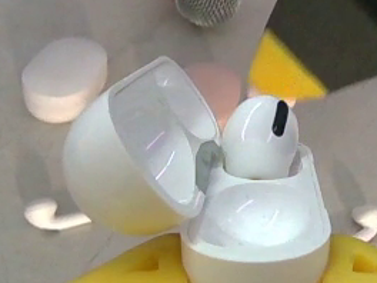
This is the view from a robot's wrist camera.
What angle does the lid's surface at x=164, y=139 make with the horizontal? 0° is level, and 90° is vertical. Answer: 49°
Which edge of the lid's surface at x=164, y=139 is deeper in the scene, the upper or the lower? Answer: upper
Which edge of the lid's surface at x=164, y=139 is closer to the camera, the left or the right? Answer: left
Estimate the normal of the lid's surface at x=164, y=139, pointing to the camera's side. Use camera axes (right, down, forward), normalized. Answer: [0.80, -0.52, -0.31]
